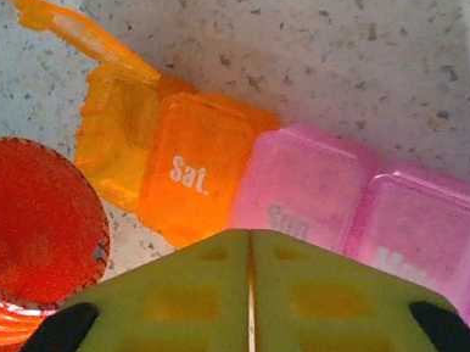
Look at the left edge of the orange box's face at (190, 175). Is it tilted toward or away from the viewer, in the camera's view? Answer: Away.
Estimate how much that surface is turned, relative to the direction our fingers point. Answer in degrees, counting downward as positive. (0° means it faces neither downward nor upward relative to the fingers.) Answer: -30
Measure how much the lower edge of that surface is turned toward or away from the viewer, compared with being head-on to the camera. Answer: 8 degrees away.
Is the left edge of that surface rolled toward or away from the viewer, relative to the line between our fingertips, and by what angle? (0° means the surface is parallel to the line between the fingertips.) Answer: 20 degrees away.
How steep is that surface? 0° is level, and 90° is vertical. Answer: 7 degrees.
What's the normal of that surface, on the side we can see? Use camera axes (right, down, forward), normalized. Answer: x=-0.36, y=0.14, z=-0.92
